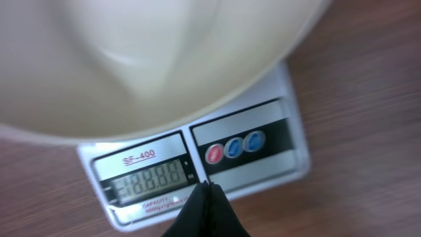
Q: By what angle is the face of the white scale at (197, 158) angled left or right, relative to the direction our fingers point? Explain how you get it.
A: Normal (right, down, forward): (0.03, 0.15, -0.99)
Fingers: (0.01, -0.44, 0.90)
Result: 2° right.
